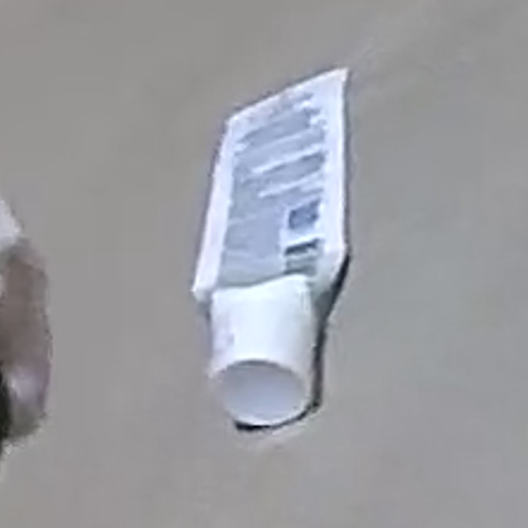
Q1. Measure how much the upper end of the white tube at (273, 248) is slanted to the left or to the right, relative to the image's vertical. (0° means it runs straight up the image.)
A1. Right by 7°.

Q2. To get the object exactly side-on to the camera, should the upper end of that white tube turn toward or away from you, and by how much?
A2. Turn it toward me by 55°.

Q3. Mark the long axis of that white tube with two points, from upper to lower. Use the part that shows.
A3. (299, 63) and (254, 433)

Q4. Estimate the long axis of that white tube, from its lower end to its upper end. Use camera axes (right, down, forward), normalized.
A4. x=0.09, y=-0.59, z=0.80

